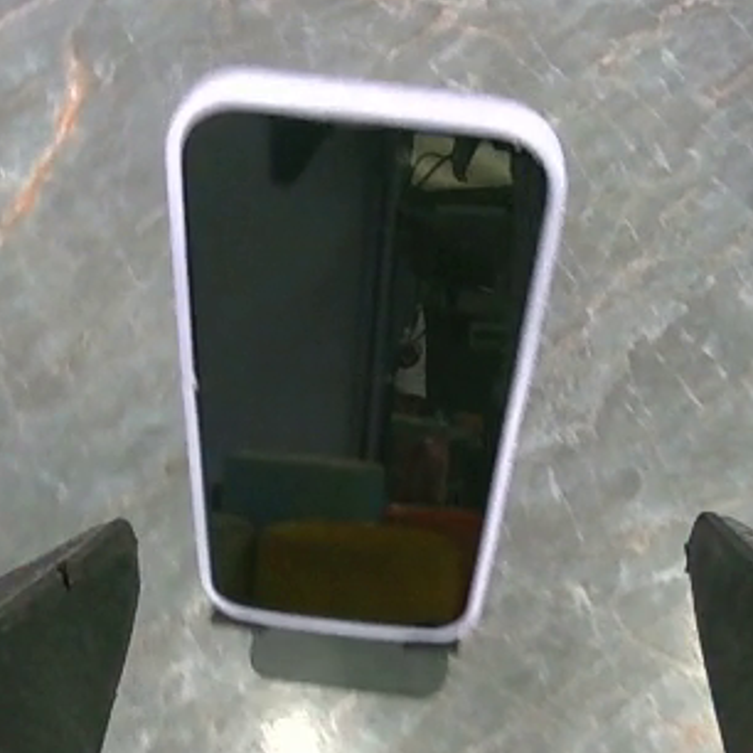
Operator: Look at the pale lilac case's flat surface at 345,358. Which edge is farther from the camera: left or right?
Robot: The left edge.
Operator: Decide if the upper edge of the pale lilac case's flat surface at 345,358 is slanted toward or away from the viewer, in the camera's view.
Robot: Toward the viewer.
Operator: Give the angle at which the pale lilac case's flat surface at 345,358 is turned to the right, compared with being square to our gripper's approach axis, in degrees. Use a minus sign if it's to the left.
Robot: -5
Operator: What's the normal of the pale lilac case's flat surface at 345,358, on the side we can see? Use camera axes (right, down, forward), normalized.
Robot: (-0.11, 0.63, -0.77)
